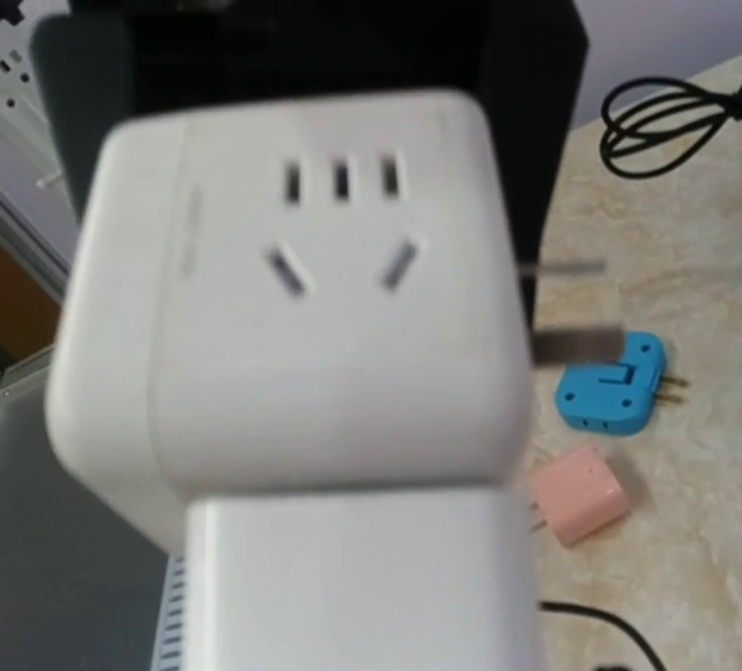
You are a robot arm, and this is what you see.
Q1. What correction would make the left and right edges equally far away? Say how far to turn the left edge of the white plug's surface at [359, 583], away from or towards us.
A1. Turn it 2° towards us.

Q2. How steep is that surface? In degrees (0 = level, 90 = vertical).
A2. 28°.

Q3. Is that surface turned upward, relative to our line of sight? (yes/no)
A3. Yes.

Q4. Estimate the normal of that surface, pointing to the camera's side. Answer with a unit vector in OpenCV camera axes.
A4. x=-0.03, y=-0.58, z=-0.81

